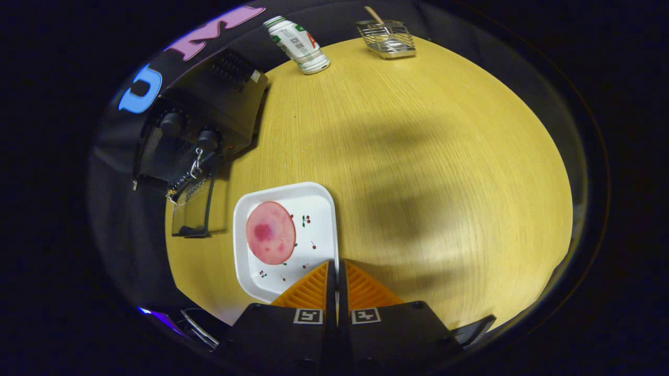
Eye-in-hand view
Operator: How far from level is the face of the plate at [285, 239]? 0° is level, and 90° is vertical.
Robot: 3°
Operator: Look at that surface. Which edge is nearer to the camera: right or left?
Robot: right
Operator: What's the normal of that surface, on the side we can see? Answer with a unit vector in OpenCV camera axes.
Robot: x=-0.34, y=-0.22, z=-0.91
